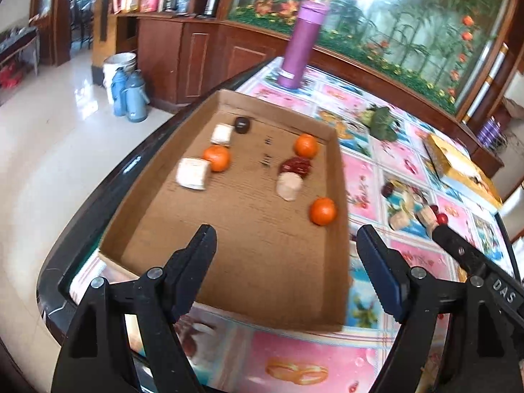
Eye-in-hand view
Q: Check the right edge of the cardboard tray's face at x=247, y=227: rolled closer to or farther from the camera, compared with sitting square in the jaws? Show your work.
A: Normal (right, down, forward): (0.21, -0.60, -0.77)
Line between the fingertips: (1.00, 0.01, -0.10)
Result: farther
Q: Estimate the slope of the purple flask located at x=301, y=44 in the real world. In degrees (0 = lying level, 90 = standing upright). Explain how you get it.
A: Ends: upper x=317, y=1; lower x=286, y=88
Axis, lower to upper (right, down, forward): (0.21, -0.62, -0.76)
Up: (0.22, -0.61, -0.76)
Result: 89 degrees
